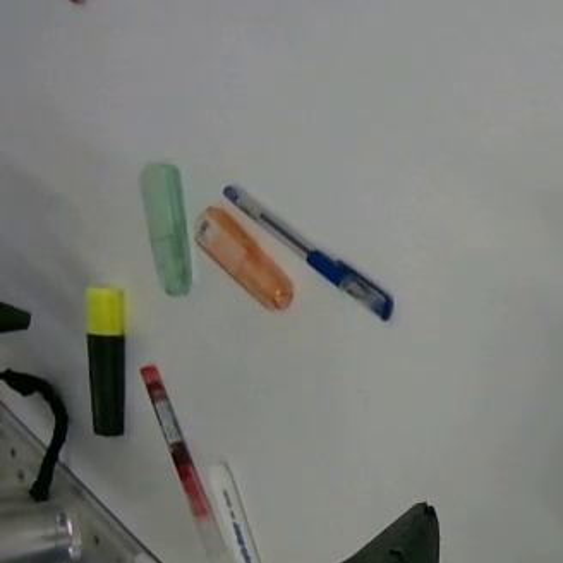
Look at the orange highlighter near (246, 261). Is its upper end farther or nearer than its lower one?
farther
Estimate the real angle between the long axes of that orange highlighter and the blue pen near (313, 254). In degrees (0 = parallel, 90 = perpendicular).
10 degrees
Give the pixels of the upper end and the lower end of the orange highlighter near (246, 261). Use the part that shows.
(200, 215) and (289, 305)
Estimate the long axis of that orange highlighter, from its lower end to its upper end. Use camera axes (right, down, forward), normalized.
x=-0.56, y=-0.59, z=0.58
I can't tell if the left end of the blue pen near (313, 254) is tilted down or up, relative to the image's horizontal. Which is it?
up
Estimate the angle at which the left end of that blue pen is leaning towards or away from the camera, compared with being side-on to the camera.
away from the camera by 44 degrees
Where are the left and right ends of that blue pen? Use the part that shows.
(224, 189) and (393, 312)
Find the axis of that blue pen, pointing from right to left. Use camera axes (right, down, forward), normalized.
x=-0.56, y=-0.45, z=0.69
